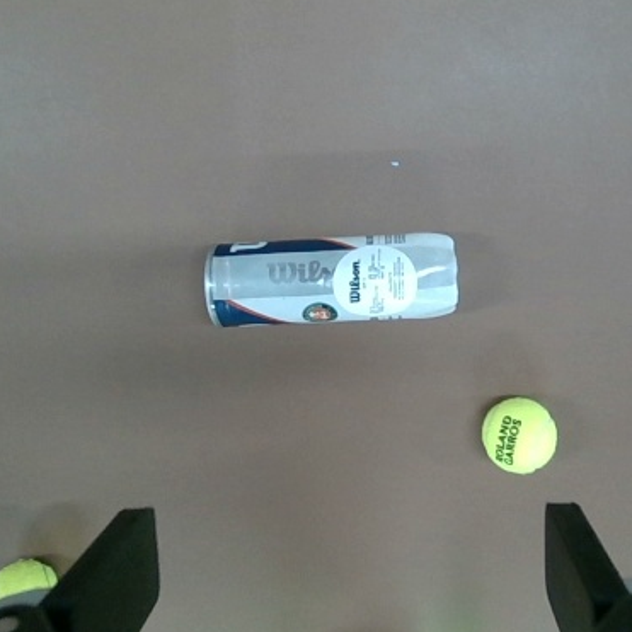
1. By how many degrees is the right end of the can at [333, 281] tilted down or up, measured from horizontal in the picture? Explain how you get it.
Ends: right [457, 277]; left [205, 285]
Result: Up by 2 degrees.
